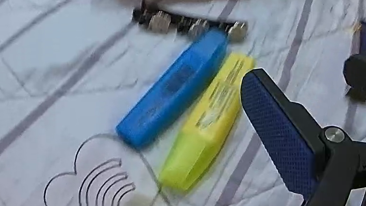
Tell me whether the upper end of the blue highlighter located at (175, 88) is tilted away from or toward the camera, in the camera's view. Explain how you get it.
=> Ends: upper (222, 30); lower (125, 143)
Axis, lower to upper (right, down, forward): (0.57, -0.71, 0.41)
Result: away from the camera
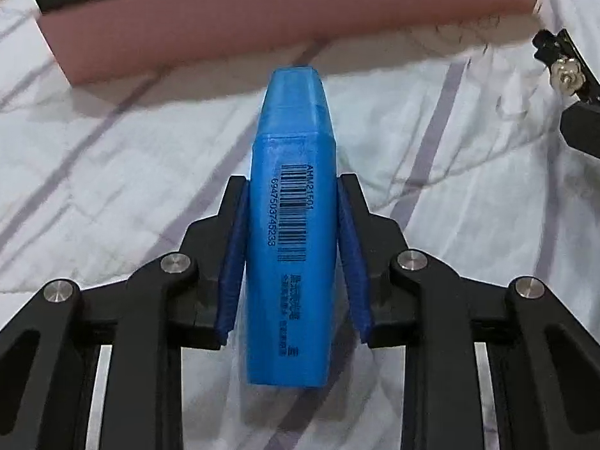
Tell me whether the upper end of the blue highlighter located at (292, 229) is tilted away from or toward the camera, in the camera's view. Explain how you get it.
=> Ends: upper (296, 67); lower (287, 389)
Axis, lower to upper (right, down, forward): (0.02, -0.98, 0.20)
Result: away from the camera
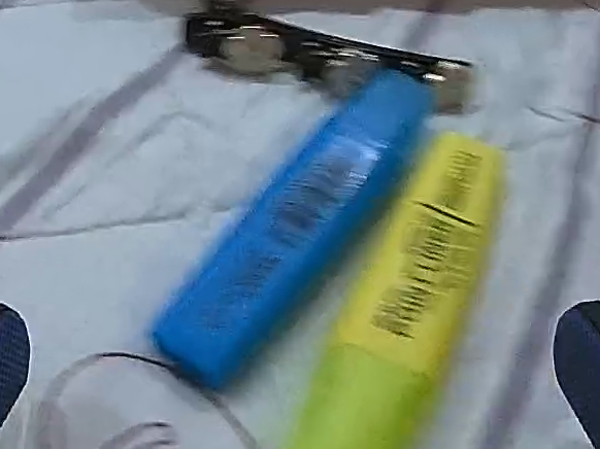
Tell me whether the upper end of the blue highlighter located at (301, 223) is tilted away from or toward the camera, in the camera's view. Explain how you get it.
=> Ends: upper (421, 72); lower (178, 371)
Axis, lower to upper (right, down, forward): (0.55, -0.68, 0.49)
Result: away from the camera
